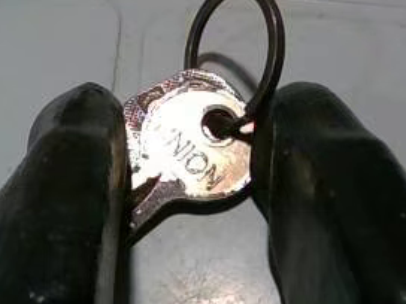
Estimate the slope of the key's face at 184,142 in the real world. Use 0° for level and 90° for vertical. 8 deg
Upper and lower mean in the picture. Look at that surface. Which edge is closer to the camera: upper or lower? The lower edge
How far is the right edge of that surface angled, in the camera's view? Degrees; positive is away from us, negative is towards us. 3
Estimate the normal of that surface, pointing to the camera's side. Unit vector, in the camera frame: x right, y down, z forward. (0.07, -0.61, -0.79)
